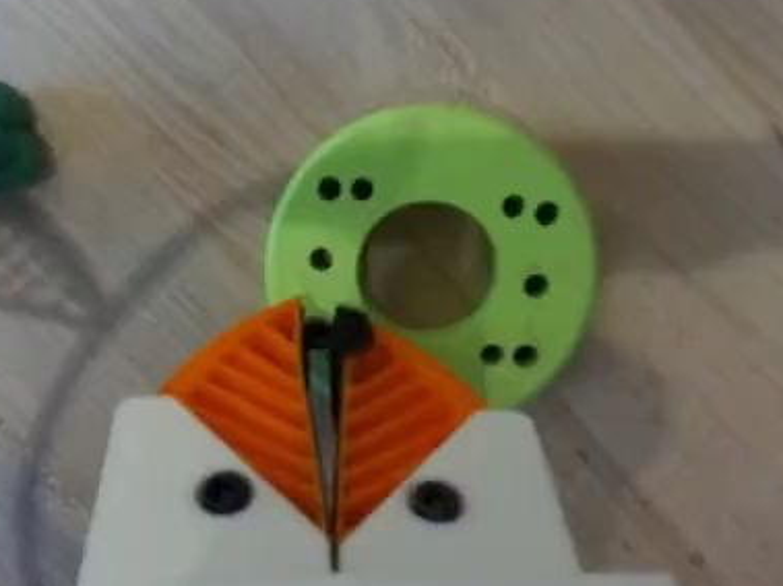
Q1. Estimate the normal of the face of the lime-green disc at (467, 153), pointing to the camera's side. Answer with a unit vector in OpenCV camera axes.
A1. [-0.01, 0.22, -0.98]

